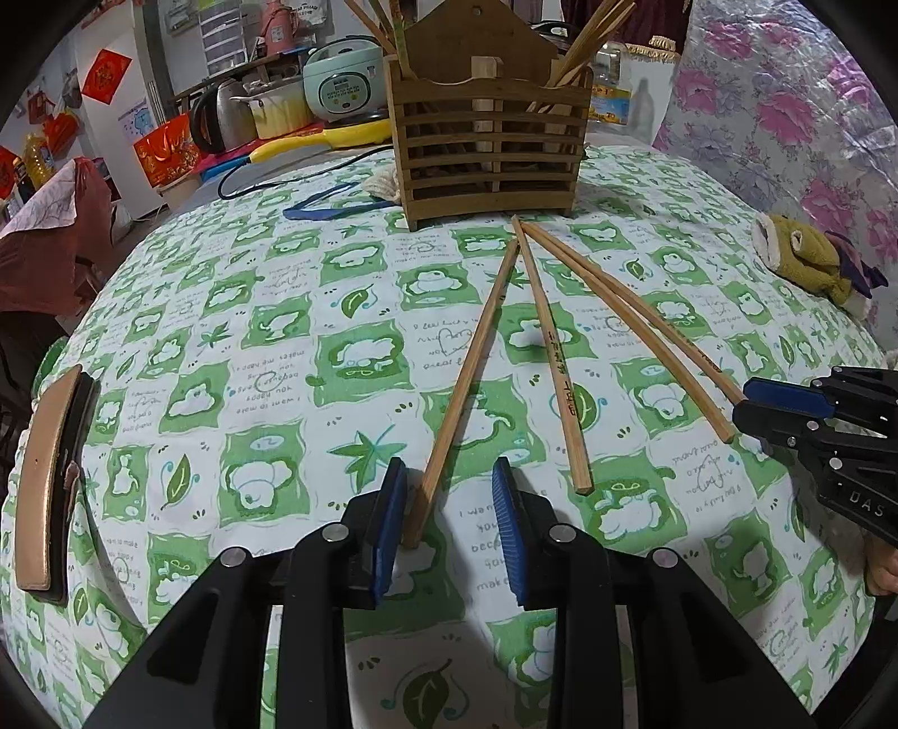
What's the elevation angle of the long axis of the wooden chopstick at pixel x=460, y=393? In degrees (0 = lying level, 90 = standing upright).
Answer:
0 degrees
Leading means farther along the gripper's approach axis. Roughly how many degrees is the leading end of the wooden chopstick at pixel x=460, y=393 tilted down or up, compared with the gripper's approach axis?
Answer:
Up by 38 degrees
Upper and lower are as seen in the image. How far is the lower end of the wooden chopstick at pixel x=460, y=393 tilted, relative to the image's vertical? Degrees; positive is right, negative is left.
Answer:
-19
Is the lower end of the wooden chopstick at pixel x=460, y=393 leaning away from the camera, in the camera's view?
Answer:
No
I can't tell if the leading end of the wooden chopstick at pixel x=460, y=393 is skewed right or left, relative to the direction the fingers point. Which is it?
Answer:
Right
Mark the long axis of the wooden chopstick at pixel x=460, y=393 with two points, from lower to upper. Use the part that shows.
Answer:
x=405, y=547 and x=514, y=238
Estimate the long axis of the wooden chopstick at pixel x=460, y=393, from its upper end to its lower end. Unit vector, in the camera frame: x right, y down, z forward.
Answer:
x=-0.30, y=0.74, z=-0.60
